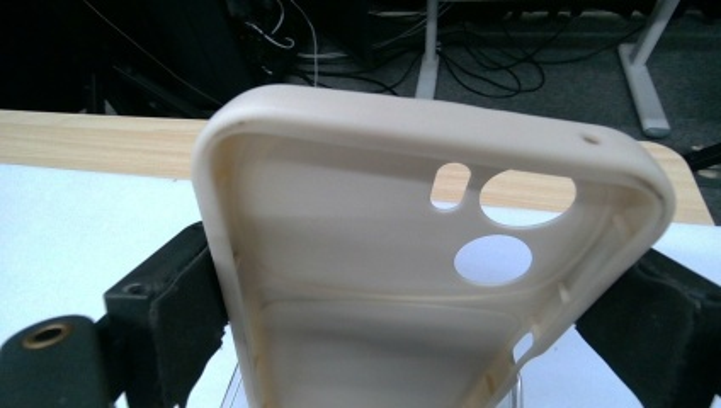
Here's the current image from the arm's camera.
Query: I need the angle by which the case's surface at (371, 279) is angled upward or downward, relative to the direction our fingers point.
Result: downward by 16°
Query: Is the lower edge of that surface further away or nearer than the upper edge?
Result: further away
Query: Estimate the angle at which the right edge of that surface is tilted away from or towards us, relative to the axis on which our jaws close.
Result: towards us by 3°
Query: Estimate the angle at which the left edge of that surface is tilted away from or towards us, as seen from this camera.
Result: away from us by 2°
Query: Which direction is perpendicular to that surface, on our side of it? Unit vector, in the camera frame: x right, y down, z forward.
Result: [-0.05, 0.56, -0.83]
